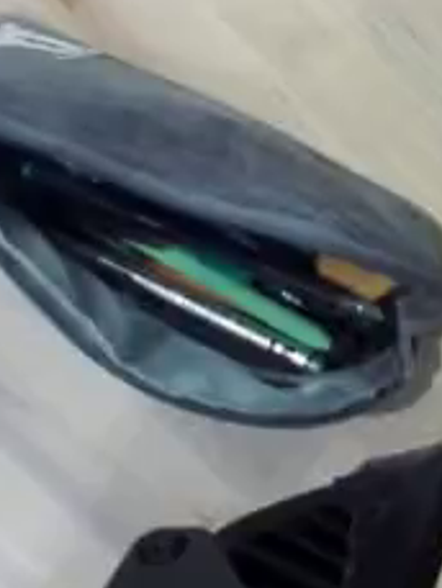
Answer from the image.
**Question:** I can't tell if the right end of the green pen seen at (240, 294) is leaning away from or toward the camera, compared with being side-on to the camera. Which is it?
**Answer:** toward

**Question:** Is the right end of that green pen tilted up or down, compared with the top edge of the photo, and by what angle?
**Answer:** down by 31°

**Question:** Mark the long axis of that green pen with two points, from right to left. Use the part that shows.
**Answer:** (331, 348) and (141, 236)

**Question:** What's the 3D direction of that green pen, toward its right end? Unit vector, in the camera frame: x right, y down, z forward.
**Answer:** (0.83, 0.52, -0.20)

